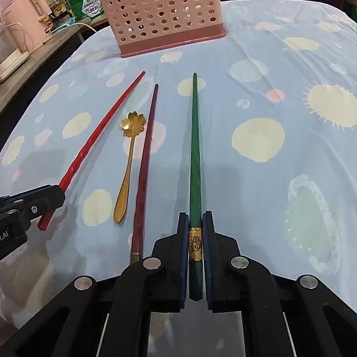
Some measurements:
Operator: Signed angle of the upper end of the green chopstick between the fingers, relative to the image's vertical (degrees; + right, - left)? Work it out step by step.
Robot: Ends: upper (195, 73); lower (196, 300)
Result: 0
